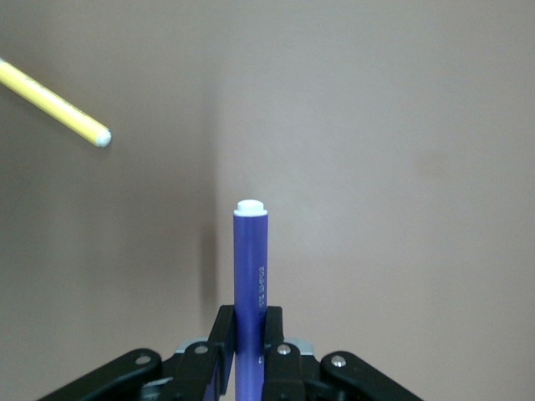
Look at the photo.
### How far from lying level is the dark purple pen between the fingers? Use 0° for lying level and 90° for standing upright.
0°

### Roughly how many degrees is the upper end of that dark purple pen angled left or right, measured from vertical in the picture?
0°

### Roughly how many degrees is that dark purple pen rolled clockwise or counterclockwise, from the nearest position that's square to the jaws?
2° clockwise

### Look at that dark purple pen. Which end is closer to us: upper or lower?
The upper end

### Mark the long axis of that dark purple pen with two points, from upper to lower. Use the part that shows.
(250, 200) and (249, 400)

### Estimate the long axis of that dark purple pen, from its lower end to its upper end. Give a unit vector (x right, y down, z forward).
[0.02, -1.00, -0.10]

